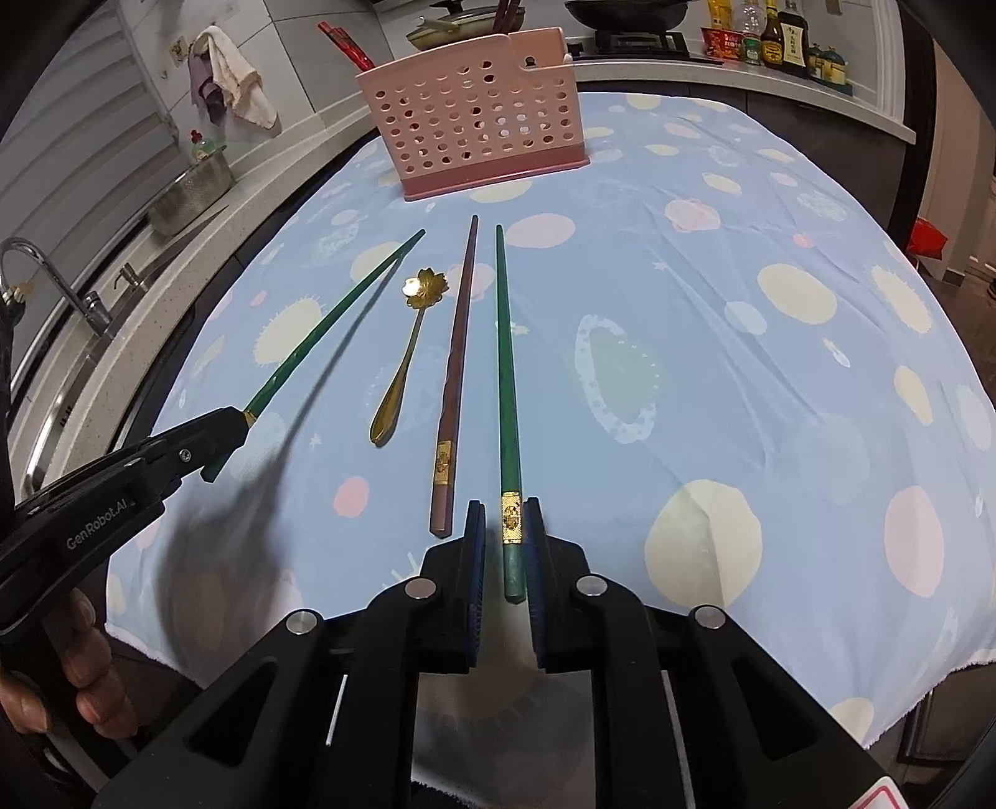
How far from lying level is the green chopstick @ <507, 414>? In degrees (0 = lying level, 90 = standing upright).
1°

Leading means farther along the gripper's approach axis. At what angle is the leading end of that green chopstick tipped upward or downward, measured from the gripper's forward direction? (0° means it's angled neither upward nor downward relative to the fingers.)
41° up

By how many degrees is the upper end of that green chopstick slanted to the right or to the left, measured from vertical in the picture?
2° left

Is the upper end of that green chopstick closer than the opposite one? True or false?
False

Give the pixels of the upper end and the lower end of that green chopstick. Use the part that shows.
<499, 225> and <514, 603>

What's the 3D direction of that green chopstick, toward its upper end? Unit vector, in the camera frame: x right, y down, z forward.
(-0.02, -0.81, 0.59)

